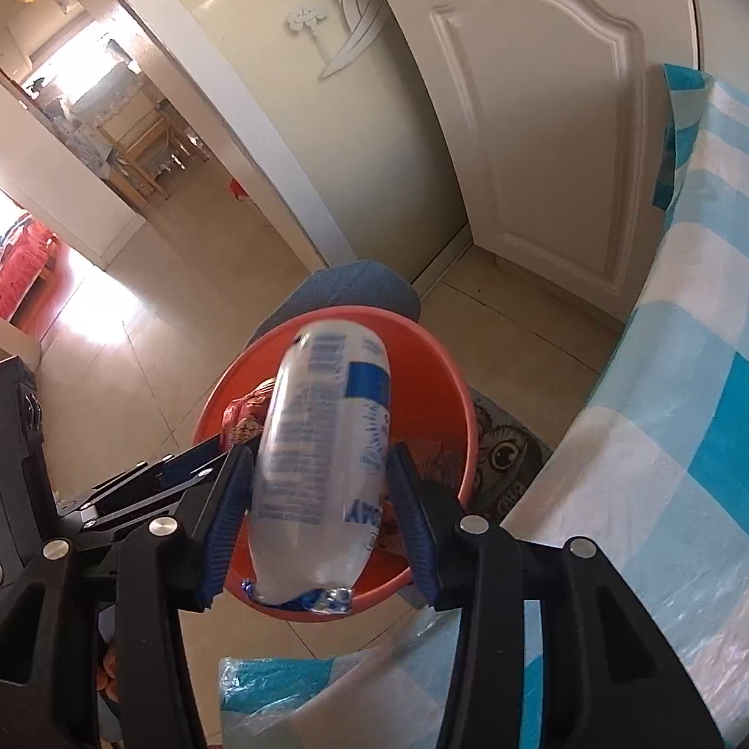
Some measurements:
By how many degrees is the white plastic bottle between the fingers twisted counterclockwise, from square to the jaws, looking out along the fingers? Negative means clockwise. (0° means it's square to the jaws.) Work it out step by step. Ends: upper (342, 320); lower (296, 609)
Axis, lower to upper (right, down, forward): x=0.09, y=-0.90, z=0.43
Fingers: x=-0.13, y=-0.29, z=0.95
Result: -12
